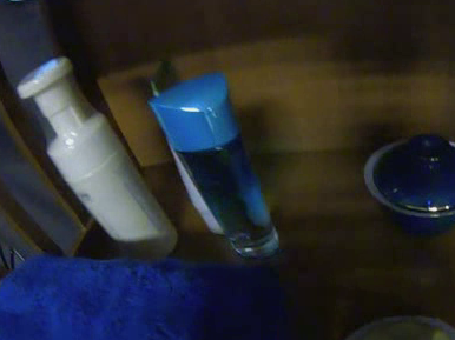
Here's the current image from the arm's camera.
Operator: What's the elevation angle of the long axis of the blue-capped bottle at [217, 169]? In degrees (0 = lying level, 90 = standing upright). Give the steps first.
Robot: Ends: upper [184, 77]; lower [258, 260]
Axis, lower to upper (right, down, forward): (-0.28, -0.77, -0.58)
Up: (-0.33, -0.75, -0.58)
Result: 87 degrees
